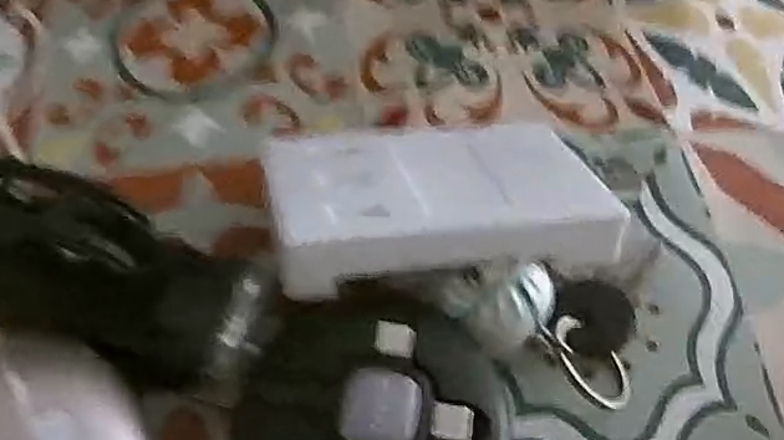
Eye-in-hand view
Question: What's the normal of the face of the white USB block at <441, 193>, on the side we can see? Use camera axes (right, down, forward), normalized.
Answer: (0.05, -0.84, -0.54)

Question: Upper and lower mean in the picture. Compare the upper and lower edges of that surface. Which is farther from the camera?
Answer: the upper edge

